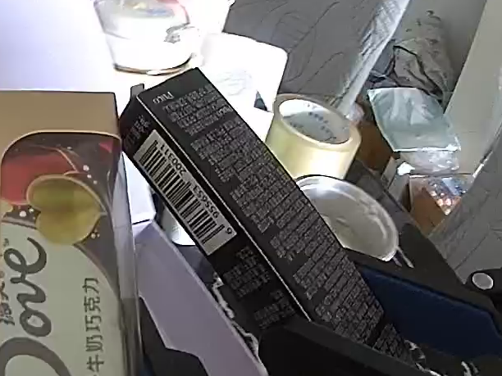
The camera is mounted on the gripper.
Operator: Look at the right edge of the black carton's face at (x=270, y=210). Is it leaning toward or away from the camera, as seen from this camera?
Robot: away
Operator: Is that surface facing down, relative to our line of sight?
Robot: no
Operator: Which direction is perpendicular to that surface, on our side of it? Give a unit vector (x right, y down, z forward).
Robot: x=0.54, y=-0.48, z=-0.69
